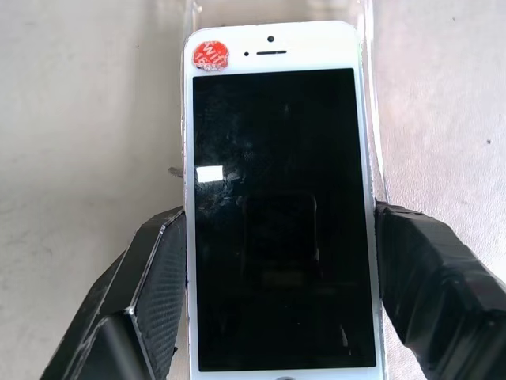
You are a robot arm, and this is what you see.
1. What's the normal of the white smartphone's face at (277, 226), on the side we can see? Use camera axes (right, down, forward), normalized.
x=-0.04, y=-0.15, z=-0.99
